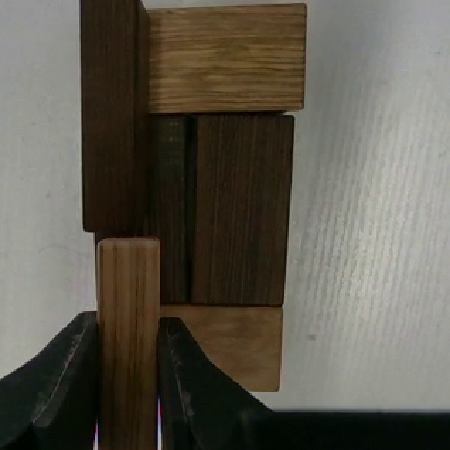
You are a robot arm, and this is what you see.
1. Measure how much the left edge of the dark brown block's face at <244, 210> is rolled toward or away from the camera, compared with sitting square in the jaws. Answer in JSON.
{"direction": "away", "degrees": 5}
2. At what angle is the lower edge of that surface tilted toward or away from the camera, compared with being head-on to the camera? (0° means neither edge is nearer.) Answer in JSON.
{"direction": "away", "degrees": 8}
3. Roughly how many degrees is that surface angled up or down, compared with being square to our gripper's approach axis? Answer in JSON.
{"direction": "up", "degrees": 37}
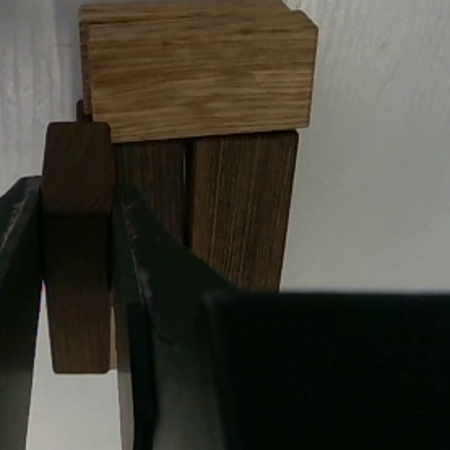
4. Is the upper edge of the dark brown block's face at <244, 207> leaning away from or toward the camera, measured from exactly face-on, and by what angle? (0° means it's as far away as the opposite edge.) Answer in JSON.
{"direction": "toward", "degrees": 37}
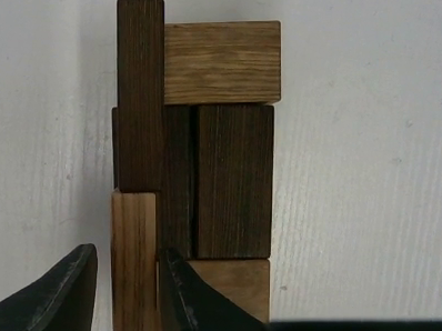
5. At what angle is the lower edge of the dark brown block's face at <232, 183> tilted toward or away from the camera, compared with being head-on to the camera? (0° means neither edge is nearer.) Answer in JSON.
{"direction": "away", "degrees": 4}
